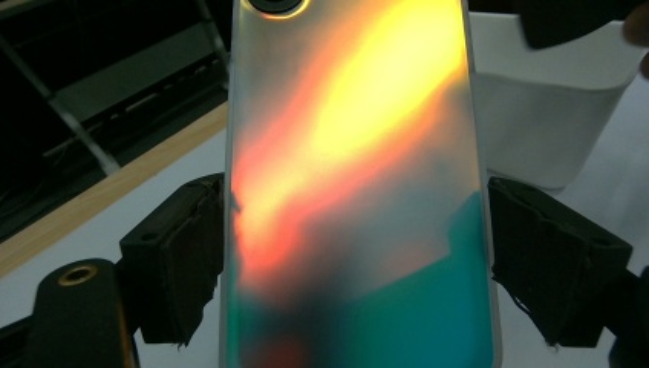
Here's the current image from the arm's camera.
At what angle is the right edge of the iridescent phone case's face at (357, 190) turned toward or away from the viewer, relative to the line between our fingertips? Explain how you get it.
Normal (right, down, forward): [0.00, -0.10, -0.99]
Line between the fingertips: [1.00, 0.00, 0.00]
Result: 0 degrees.
